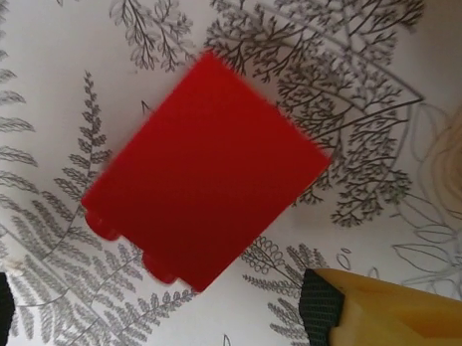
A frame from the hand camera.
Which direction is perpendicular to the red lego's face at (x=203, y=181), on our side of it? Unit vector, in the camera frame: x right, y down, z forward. (0.10, 0.27, -0.96)
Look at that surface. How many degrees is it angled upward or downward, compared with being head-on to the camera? 17° down
